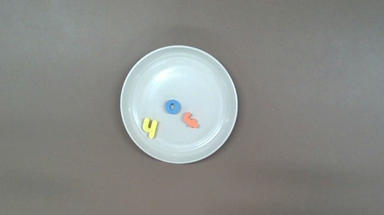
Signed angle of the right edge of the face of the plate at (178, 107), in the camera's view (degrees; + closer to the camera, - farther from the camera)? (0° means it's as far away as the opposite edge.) 3
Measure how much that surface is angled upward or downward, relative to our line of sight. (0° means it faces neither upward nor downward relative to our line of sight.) Down by 4 degrees
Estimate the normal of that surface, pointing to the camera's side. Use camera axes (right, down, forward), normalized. [-0.01, 0.06, -1.00]
